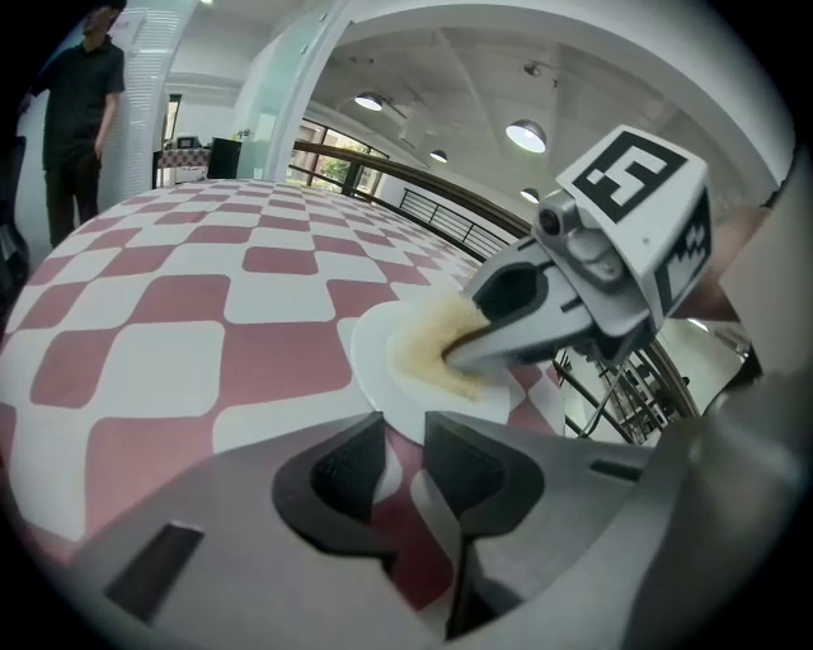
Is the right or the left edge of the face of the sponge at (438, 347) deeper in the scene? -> right
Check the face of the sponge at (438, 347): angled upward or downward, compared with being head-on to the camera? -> down
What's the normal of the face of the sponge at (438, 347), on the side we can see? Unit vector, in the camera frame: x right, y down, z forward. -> (0.08, 0.30, -0.95)
